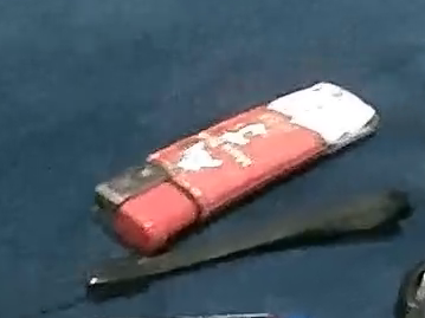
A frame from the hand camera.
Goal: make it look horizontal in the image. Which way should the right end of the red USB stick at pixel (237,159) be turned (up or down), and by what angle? Turn it down by 27 deg.
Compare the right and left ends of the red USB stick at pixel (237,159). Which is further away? The right end.
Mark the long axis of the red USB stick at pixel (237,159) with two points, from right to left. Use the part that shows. (368,98) and (111,229)
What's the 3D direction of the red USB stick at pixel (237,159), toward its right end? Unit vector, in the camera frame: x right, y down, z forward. [0.74, -0.40, 0.54]
